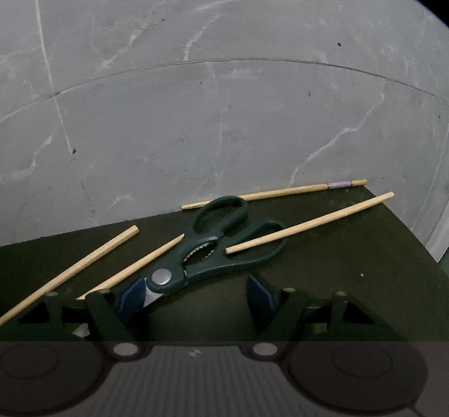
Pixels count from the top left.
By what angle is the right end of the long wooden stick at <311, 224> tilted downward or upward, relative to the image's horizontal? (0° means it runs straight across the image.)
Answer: upward by 19°
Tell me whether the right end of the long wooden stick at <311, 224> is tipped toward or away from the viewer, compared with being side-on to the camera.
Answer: away from the viewer
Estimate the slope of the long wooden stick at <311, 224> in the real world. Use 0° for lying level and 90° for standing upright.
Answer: 2°
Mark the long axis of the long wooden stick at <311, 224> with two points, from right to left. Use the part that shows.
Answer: <393, 193> and <225, 251>
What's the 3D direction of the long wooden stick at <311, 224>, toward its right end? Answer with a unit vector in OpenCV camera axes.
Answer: [0.92, -0.23, 0.31]
